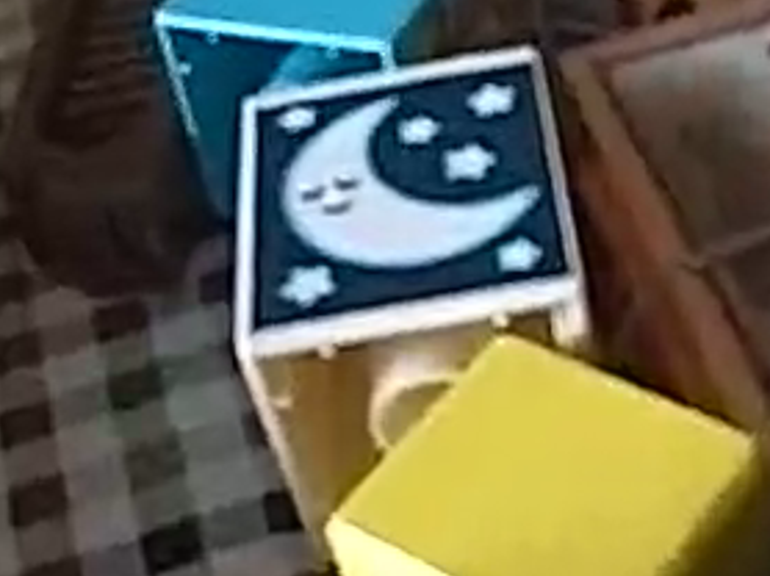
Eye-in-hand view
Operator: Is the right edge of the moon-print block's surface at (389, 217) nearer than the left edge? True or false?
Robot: true
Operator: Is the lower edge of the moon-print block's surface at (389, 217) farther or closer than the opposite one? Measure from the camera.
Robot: closer
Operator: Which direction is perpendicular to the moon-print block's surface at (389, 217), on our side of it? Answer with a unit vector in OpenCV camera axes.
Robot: [-0.22, -0.69, -0.69]
